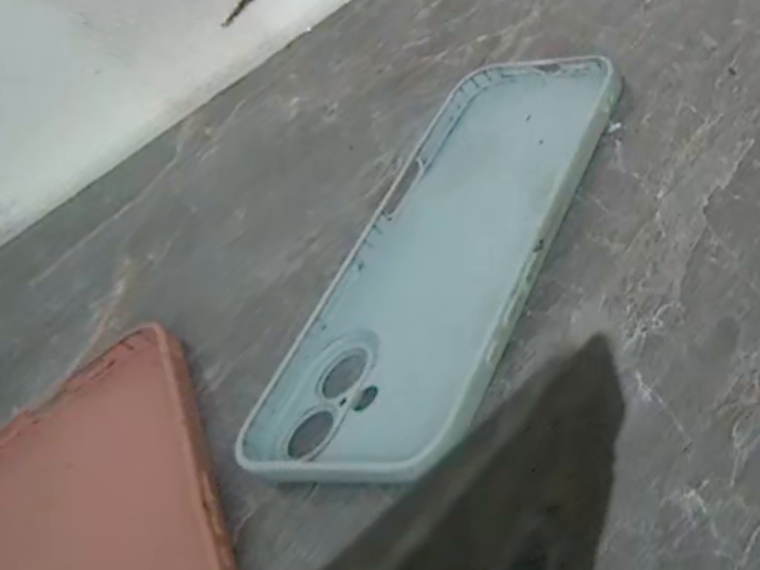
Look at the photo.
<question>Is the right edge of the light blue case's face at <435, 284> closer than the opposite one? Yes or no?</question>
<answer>Yes.</answer>
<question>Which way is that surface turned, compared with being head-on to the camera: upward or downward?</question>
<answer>Up.</answer>
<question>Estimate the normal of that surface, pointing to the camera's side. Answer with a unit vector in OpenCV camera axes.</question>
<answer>(-0.56, -0.53, -0.64)</answer>
